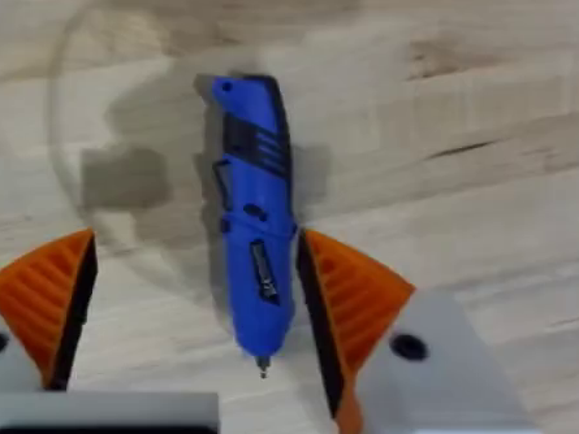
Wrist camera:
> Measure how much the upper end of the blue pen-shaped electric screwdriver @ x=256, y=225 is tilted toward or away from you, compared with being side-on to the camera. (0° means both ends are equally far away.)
Toward by 14°
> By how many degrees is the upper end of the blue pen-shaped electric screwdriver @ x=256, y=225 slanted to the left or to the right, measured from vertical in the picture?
Left by 1°
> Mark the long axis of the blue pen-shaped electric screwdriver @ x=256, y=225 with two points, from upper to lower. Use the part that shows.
x=253, y=74 and x=259, y=377
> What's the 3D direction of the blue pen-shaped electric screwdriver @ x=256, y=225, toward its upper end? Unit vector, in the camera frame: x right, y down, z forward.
(-0.01, -0.98, -0.21)
